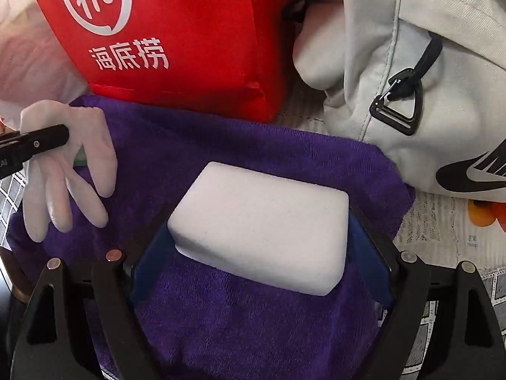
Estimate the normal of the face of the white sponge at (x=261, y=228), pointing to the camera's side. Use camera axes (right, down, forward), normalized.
[-0.04, -0.59, -0.80]
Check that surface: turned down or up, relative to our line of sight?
up
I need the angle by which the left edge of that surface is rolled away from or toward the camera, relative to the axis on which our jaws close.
1° away
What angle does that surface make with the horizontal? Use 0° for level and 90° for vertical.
14°
